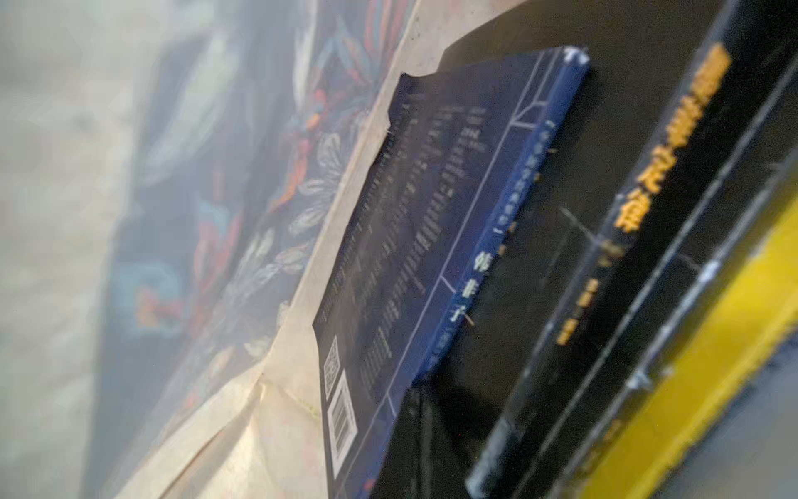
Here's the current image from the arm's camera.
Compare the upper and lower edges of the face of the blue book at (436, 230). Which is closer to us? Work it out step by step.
Normal (right, down, forward): [-0.82, -0.28, -0.51]
Result: The lower edge.
